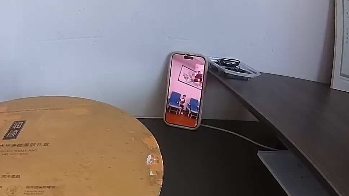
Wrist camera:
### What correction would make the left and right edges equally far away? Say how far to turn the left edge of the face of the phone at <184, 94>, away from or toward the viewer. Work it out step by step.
Normal (right, down, forward): (-0.17, 0.05, -0.98)
Result: Turn it toward the viewer by 8°.

